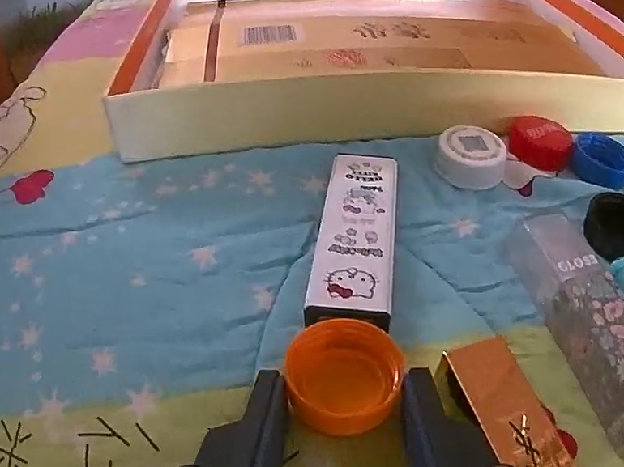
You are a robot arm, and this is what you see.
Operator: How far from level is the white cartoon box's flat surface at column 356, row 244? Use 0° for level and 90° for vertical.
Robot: 1°.
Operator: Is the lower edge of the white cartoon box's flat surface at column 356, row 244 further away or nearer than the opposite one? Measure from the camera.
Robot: Nearer.
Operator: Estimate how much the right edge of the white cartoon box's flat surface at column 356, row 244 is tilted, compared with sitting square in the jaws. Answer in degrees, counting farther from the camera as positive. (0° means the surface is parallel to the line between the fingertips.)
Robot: 1
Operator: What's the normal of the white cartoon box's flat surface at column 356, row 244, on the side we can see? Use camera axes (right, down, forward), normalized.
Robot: (-0.02, -0.73, -0.69)
